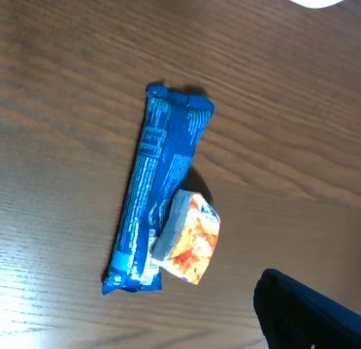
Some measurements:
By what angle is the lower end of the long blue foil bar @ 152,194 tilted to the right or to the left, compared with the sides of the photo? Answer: left by 16 degrees
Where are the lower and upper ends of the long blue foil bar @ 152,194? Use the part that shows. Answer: 121,300 and 183,90
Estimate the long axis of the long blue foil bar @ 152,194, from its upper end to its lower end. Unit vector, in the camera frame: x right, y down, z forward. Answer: x=-0.28, y=0.96, z=0.04
